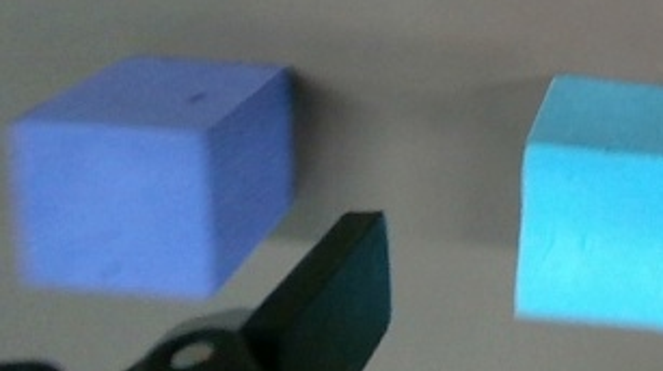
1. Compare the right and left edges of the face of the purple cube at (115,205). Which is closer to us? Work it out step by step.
Normal (right, down, forward): [-0.37, 0.46, -0.80]
Result: right
